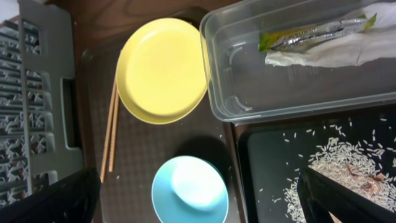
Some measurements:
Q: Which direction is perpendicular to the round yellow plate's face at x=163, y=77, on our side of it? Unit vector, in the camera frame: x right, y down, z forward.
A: [-0.31, -0.04, -0.95]
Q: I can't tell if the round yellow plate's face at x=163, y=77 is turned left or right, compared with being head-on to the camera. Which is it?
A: left
